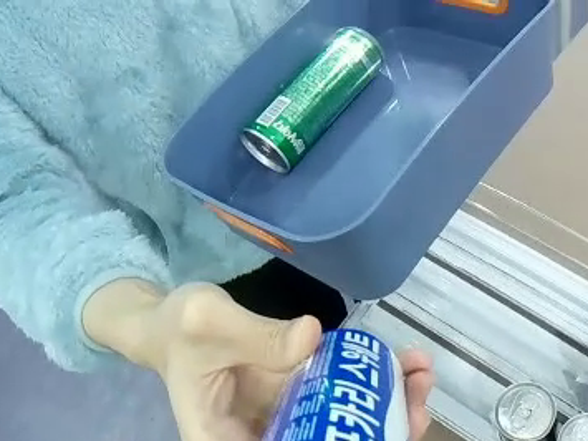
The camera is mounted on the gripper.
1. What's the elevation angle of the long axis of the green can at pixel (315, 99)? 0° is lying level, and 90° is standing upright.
1°
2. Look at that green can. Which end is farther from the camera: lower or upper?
the upper end
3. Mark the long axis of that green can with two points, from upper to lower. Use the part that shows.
(373, 38) and (259, 162)
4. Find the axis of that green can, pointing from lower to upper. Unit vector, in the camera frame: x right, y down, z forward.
x=0.60, y=-0.76, z=0.24
